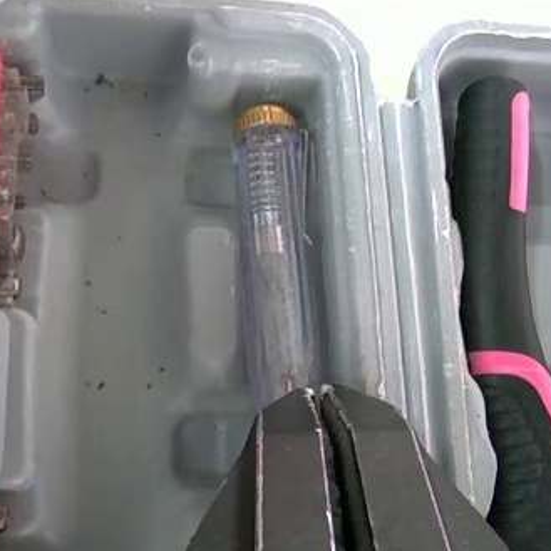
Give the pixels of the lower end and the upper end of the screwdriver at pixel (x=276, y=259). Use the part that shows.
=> (x=285, y=403) and (x=267, y=105)
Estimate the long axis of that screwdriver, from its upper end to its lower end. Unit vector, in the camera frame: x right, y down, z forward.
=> (0.06, 0.95, -0.29)
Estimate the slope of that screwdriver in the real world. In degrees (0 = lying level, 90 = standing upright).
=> 3 degrees
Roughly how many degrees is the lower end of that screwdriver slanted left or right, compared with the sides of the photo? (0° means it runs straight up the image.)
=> 3 degrees right
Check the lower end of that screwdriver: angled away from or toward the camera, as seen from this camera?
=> toward
